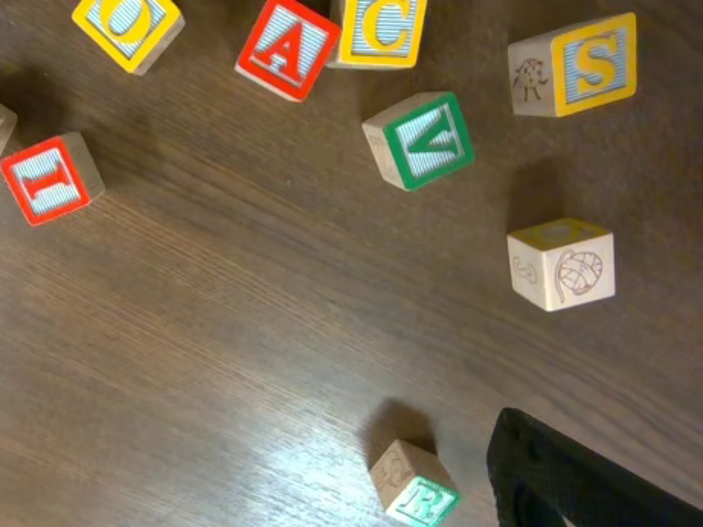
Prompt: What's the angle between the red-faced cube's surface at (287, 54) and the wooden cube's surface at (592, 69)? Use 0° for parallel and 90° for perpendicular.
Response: 1°.

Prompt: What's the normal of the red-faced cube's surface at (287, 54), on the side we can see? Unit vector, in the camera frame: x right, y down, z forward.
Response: x=0.23, y=0.32, z=-0.92

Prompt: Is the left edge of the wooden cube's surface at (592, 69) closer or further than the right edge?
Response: Closer.

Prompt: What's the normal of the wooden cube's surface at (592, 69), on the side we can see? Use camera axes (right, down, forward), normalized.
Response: x=0.22, y=0.31, z=-0.92

